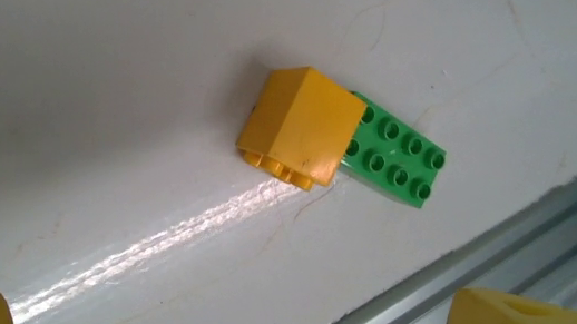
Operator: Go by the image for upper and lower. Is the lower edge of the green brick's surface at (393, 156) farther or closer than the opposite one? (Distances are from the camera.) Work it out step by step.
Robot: Normal (right, down, forward): (0.49, 0.15, -0.86)
Result: farther
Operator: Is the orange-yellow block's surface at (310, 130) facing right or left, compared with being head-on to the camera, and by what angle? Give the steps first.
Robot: Normal (right, down, forward): (0.47, 0.14, -0.87)
Result: 31° right
